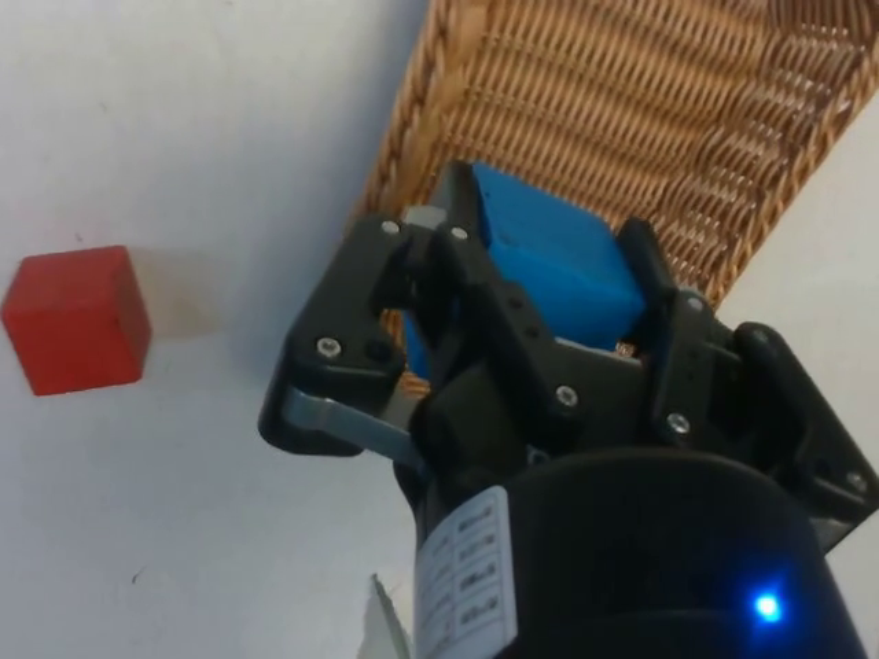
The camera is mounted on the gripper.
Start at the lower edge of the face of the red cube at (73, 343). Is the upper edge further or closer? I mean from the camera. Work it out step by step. Normal (right, down, forward): (0.17, 0.56, -0.81)
Result: closer
